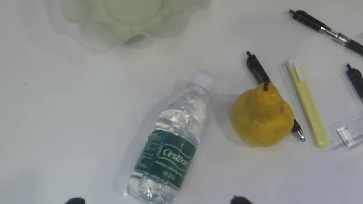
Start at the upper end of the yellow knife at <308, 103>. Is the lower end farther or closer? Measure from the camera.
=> closer
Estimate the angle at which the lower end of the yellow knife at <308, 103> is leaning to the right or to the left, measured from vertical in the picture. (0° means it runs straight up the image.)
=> 22° right
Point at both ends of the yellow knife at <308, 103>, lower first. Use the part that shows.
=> <325, 147> and <290, 60>
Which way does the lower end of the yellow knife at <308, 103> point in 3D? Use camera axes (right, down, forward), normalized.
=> (0.27, 0.91, -0.31)
